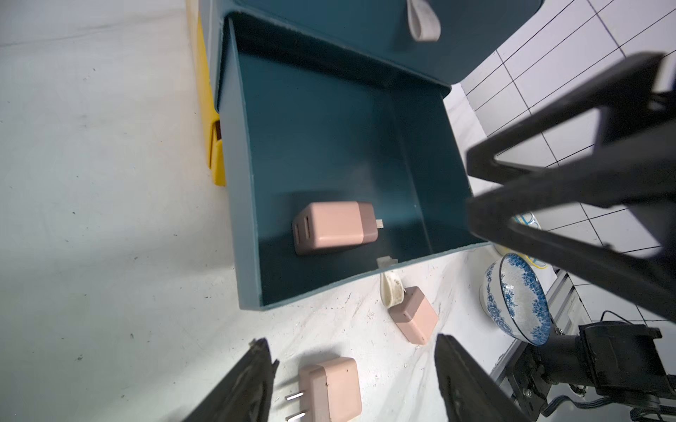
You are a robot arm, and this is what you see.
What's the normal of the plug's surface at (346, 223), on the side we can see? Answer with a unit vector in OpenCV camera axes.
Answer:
x=0.36, y=-0.18, z=-0.91
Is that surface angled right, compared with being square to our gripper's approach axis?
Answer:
Yep
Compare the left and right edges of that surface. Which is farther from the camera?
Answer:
The right edge
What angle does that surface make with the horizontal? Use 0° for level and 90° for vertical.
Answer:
15°
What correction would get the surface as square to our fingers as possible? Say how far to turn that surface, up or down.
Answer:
Turn it down by 38°
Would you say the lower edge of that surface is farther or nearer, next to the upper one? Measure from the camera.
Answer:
Nearer
